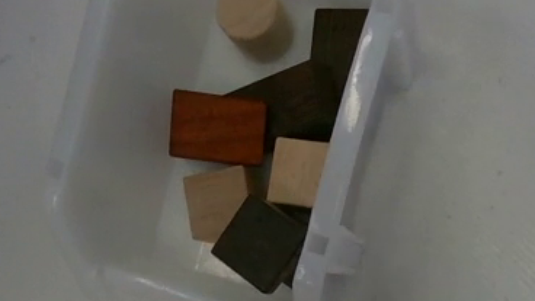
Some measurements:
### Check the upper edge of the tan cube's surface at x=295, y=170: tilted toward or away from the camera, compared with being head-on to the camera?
away

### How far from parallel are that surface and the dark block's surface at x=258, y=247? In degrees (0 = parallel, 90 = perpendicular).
5°

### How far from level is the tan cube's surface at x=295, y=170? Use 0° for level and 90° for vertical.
4°

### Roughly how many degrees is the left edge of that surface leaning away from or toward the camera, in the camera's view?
13° away

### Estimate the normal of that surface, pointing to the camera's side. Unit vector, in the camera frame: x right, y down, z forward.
(-0.26, -0.22, -0.94)

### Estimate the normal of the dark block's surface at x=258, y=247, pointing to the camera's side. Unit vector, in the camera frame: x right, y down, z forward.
(-0.34, -0.22, -0.91)

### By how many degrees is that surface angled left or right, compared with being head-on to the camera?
21° left

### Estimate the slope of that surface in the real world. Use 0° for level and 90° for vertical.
2°

